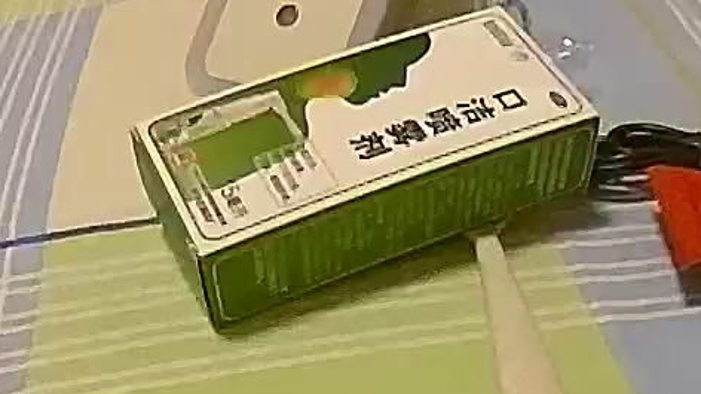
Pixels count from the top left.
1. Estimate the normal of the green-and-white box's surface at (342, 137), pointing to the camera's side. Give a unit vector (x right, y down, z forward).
x=-0.03, y=-0.69, z=-0.72
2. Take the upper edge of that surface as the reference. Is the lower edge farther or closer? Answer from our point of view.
Closer
